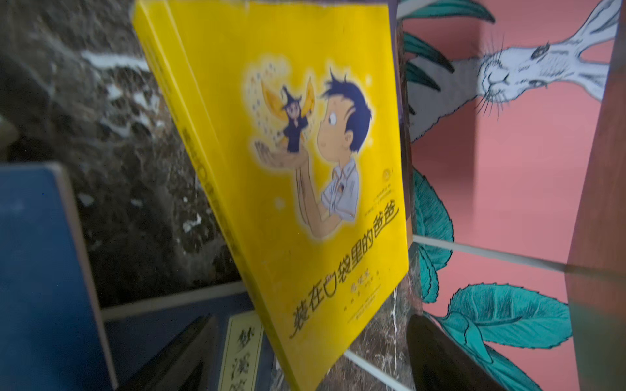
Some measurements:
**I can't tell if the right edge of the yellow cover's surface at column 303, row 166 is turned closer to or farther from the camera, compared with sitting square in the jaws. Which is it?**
Farther.

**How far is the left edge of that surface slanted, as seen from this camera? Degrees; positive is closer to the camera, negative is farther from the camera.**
39

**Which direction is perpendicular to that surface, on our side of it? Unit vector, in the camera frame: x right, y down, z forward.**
[0.66, 0.10, -0.74]

